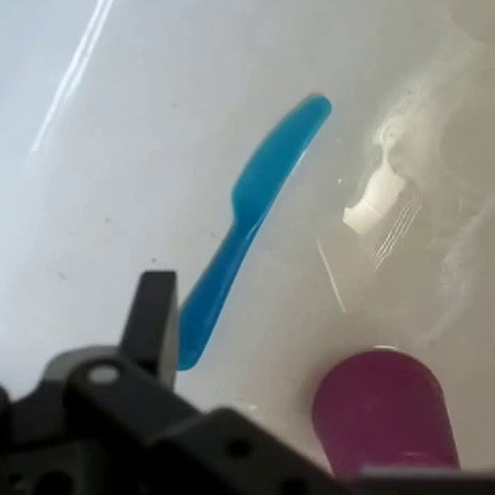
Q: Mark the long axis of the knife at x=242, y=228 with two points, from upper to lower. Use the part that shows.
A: x=312, y=89 and x=172, y=367
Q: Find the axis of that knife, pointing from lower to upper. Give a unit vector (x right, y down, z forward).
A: x=0.44, y=-0.87, z=-0.24
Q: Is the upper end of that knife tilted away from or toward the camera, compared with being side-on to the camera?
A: Toward.
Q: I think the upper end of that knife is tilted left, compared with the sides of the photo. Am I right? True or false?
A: False.
